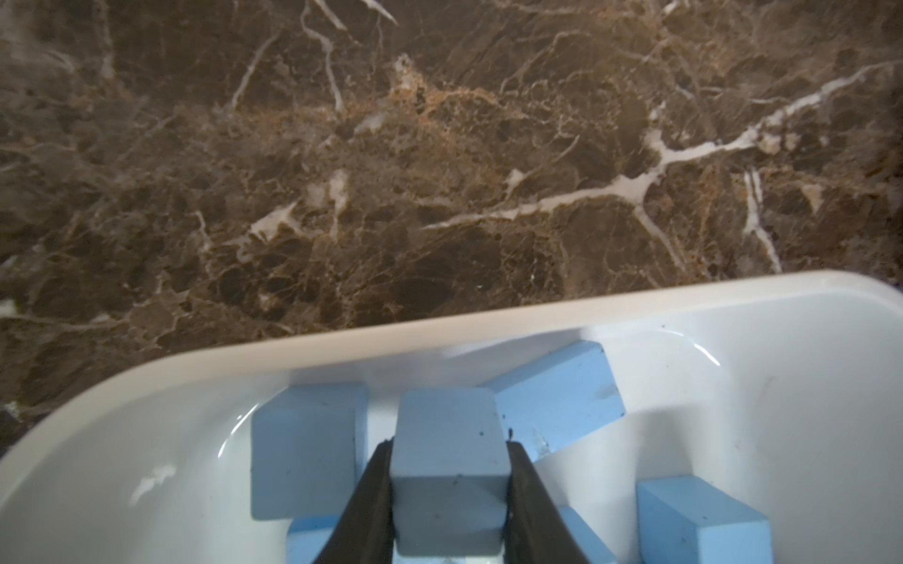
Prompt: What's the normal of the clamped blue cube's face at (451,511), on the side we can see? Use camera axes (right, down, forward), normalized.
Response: x=0.03, y=0.22, z=-0.98

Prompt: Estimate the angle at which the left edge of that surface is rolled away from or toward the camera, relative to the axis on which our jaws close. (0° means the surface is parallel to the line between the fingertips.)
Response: Toward the camera by 1°

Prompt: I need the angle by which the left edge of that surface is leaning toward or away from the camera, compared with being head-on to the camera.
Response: Toward the camera by 2°

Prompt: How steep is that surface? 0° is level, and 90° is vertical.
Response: 19°

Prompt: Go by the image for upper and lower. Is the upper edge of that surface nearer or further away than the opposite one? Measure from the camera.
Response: Nearer

